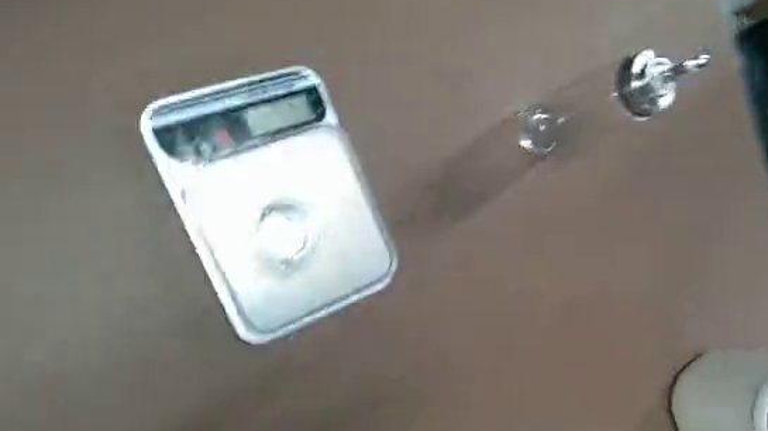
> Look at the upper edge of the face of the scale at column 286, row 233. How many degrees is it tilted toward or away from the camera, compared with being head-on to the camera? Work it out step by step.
Normal (right, down, forward): [0.31, -0.11, -0.94]
Result: Away from the camera by 5 degrees
